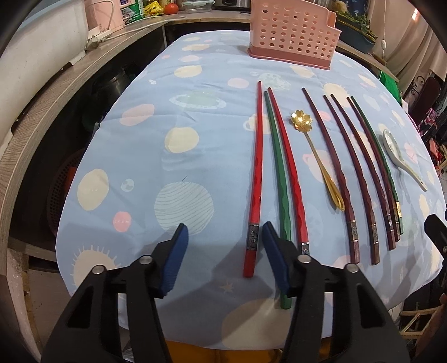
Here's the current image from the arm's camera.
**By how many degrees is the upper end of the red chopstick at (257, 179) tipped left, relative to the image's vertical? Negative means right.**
-3

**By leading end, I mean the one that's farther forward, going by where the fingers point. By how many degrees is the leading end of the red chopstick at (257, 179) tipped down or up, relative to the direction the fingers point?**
48 degrees up

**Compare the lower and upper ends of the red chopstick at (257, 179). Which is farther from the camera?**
The upper end

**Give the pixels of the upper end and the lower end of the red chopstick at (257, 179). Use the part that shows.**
(259, 81) and (247, 277)

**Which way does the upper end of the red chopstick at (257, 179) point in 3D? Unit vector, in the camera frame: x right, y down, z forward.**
x=0.14, y=-0.88, z=0.45

